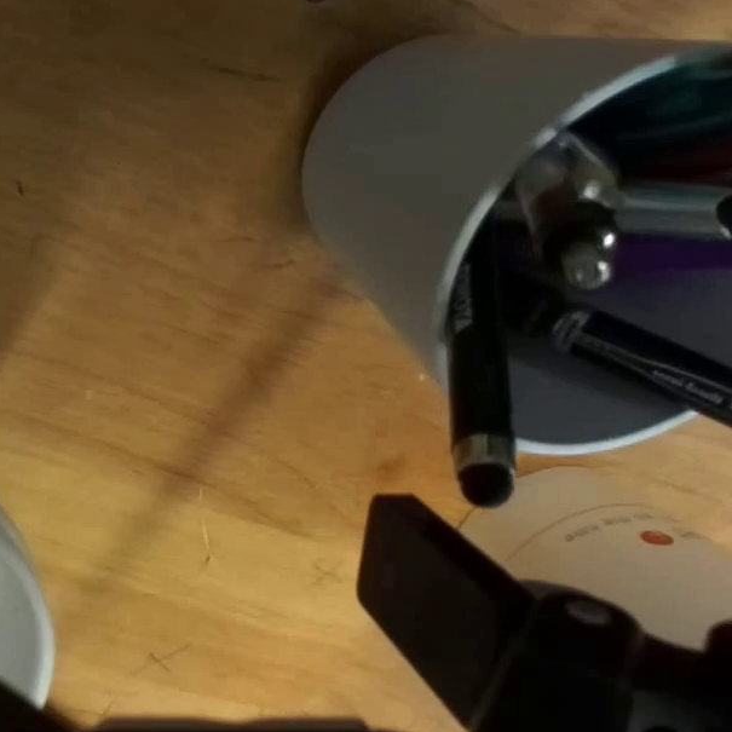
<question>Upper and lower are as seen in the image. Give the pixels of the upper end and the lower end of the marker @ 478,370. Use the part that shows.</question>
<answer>472,233 and 484,507</answer>
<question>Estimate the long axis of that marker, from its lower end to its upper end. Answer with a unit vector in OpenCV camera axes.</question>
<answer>(0.03, -0.73, 0.68)</answer>
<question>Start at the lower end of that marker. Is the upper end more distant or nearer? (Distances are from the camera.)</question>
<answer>more distant</answer>
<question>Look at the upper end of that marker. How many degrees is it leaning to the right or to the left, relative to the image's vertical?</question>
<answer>3 degrees to the left</answer>
